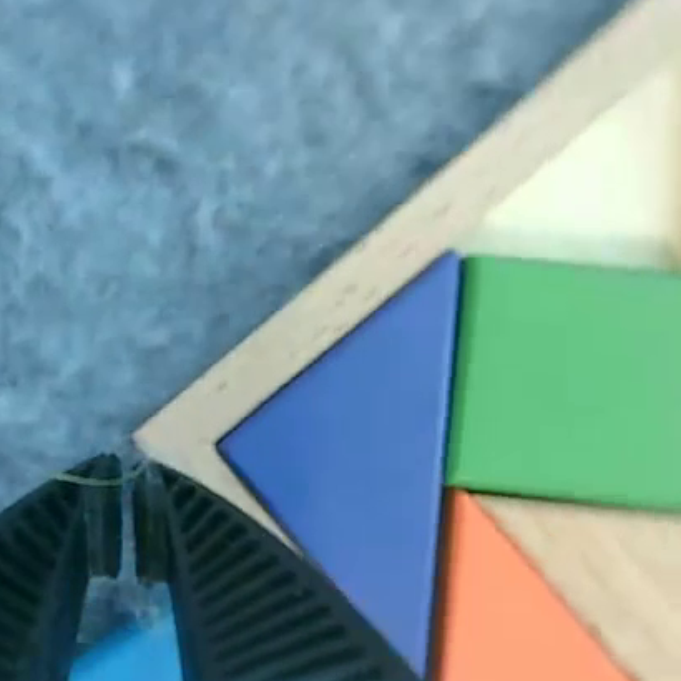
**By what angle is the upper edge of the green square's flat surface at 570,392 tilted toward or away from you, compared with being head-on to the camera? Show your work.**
Normal (right, down, forward): x=0.19, y=0.01, z=-0.98
Result: Toward by 5 deg

